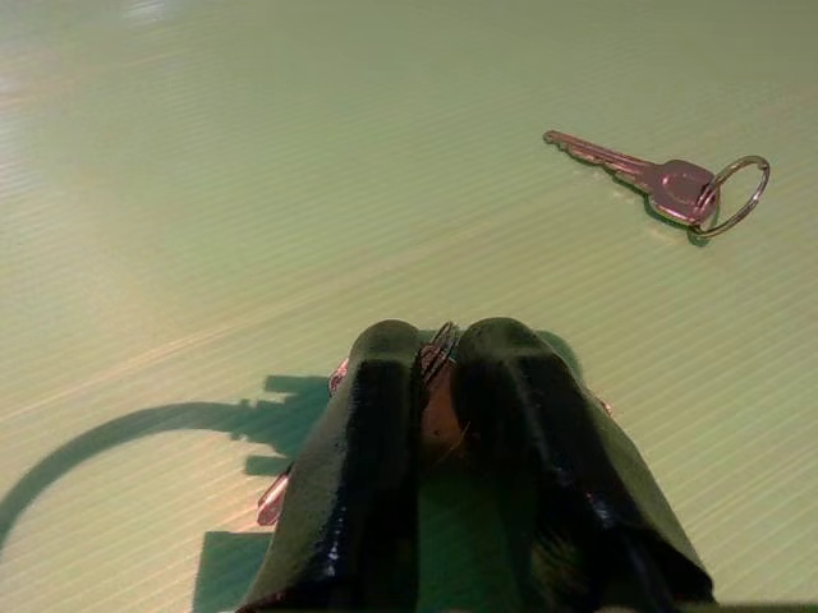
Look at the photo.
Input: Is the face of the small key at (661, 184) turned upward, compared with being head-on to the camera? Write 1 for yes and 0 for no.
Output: 1
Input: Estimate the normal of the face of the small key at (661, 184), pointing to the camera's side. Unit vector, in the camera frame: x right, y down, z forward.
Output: (0.02, -0.53, -0.85)
